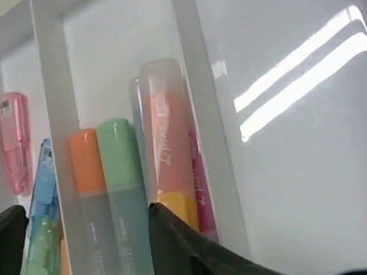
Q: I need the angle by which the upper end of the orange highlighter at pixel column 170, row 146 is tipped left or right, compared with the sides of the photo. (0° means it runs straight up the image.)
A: left by 7°
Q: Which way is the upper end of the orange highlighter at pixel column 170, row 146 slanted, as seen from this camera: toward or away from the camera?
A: away from the camera
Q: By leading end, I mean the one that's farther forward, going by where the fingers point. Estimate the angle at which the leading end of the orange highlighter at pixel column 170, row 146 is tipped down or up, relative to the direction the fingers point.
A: up by 28°
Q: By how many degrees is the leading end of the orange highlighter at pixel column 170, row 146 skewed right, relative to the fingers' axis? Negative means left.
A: -4
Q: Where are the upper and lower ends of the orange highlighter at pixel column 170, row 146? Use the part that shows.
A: column 159, row 60 and column 180, row 232
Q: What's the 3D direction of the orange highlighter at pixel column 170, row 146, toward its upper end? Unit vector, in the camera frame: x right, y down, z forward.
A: [-0.13, -0.96, 0.26]
